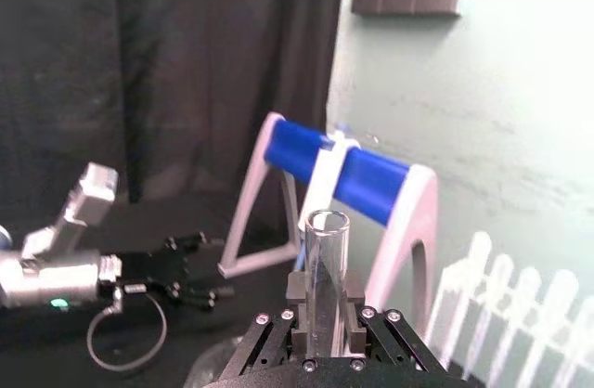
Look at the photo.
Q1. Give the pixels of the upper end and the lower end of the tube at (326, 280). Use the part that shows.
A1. (328, 210) and (324, 357)

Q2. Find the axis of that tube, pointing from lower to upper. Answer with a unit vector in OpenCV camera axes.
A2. (0.00, -0.95, -0.31)

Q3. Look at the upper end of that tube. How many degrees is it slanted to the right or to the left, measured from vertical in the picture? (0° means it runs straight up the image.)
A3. 1 degree to the right

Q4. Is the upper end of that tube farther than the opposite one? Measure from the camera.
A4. no

